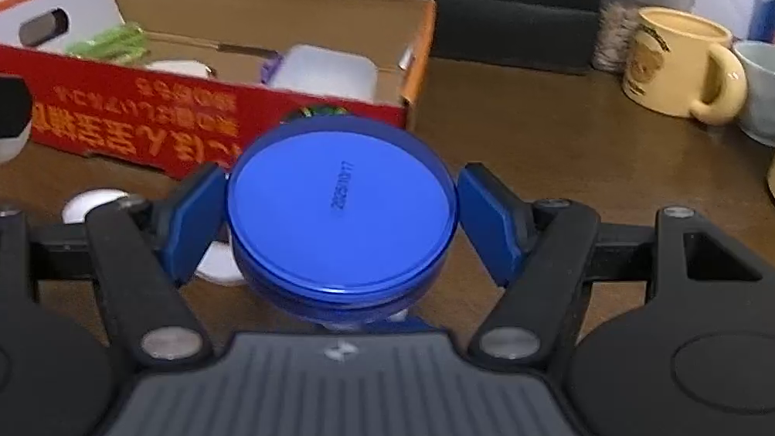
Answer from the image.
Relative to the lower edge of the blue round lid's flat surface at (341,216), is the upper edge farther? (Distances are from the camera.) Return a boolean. true
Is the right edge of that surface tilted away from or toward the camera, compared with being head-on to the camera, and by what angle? 7 deg away from the camera
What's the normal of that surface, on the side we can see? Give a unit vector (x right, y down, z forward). [0.16, -0.60, -0.78]
